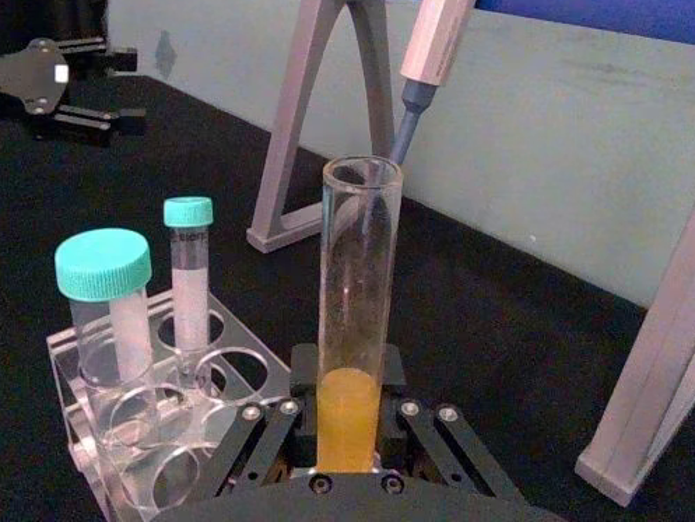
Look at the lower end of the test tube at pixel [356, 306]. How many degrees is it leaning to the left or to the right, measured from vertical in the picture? Left by 5 degrees.
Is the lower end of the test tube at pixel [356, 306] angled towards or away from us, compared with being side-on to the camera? Away.
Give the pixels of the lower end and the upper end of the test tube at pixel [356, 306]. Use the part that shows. [341, 473] and [369, 156]
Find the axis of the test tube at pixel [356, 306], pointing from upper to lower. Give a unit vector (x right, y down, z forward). x=-0.07, y=0.84, z=0.53
